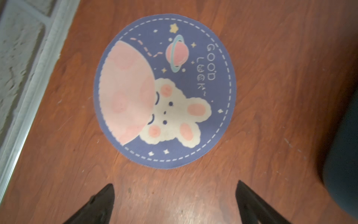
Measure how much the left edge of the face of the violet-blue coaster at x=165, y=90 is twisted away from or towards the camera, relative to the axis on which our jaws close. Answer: 5° away from the camera.
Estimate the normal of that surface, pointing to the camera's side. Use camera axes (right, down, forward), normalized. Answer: [-0.06, -0.03, -1.00]
